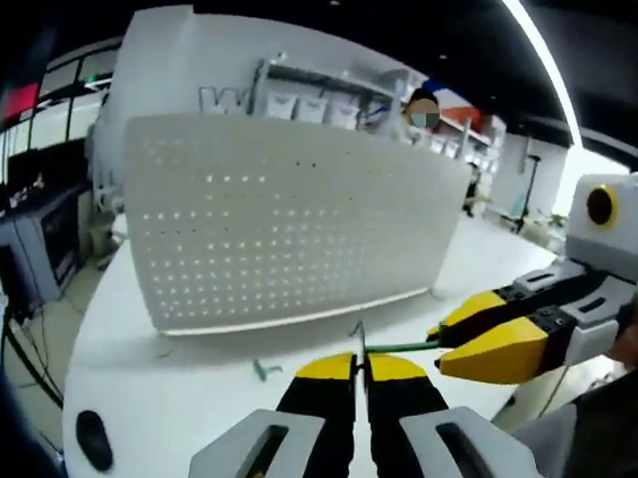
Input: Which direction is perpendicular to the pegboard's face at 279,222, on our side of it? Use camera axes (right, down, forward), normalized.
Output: [0.38, 0.41, -0.83]
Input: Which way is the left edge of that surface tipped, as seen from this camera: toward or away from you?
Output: toward me
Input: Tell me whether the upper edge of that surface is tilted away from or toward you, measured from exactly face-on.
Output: toward me
